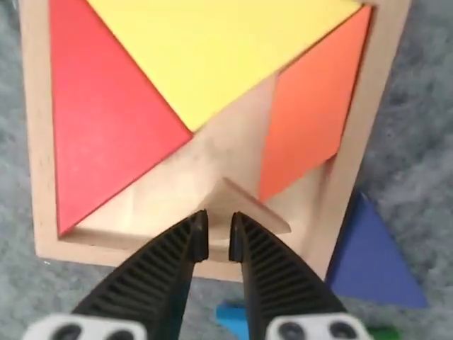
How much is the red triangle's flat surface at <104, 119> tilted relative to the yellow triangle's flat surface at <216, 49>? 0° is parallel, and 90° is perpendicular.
3°
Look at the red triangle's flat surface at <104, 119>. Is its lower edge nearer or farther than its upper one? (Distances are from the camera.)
farther
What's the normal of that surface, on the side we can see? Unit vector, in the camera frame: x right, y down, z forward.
(-0.03, 0.36, -0.93)
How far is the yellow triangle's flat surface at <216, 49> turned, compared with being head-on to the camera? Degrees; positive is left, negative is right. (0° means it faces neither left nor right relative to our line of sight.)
0
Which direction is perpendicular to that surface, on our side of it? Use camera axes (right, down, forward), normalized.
(0.02, 0.39, -0.92)
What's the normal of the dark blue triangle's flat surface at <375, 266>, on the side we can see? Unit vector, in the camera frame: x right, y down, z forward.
(-0.03, 0.37, -0.93)
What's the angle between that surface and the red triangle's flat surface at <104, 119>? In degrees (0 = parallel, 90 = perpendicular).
1°
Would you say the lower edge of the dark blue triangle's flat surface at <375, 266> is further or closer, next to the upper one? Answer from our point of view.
further
